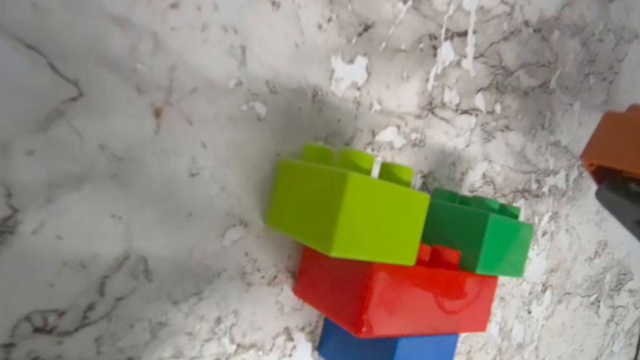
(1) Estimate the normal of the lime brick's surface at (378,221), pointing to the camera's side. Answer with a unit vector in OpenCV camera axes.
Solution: (0.57, 0.14, -0.81)
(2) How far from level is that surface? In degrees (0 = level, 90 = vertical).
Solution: 3 degrees
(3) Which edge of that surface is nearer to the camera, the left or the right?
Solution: The left edge
